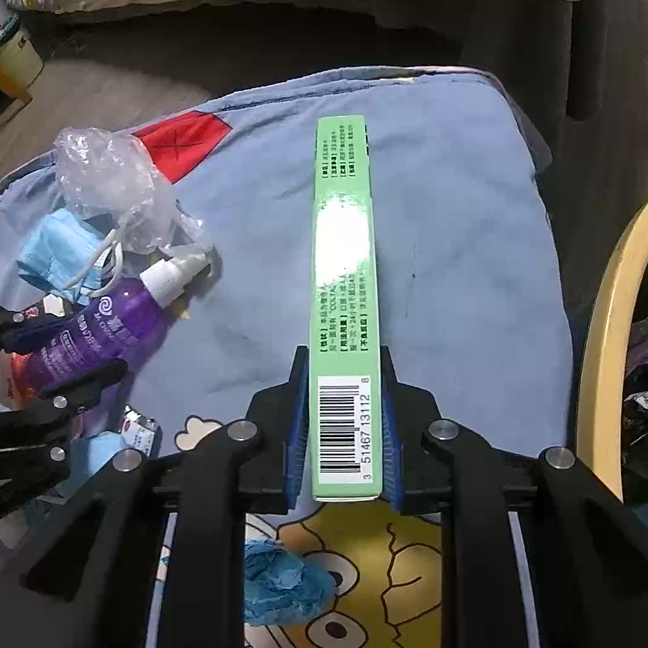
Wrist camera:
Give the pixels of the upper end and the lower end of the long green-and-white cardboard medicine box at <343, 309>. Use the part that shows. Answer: <339, 115> and <347, 502>
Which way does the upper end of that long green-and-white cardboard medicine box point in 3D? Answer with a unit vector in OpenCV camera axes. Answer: [0.00, -0.97, 0.24]
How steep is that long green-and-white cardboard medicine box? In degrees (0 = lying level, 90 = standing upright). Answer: 1°
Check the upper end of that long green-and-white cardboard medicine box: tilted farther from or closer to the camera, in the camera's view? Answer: Farther
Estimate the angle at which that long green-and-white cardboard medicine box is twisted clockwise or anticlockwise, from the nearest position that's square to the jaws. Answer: Anticlockwise by 1°
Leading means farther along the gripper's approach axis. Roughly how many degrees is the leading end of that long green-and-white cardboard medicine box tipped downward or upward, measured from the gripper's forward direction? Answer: Up by 53°
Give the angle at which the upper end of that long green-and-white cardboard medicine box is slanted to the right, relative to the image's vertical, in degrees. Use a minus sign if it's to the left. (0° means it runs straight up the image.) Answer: -1
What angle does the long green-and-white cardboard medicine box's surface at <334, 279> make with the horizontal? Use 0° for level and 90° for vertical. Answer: 8°
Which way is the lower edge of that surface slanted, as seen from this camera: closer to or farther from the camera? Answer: Closer
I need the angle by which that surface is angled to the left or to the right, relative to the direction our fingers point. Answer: Left by 4°
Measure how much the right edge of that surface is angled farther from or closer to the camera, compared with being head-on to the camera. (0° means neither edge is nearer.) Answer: Closer by 5°
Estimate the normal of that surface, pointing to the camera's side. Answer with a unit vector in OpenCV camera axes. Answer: [-0.10, -0.25, -0.96]
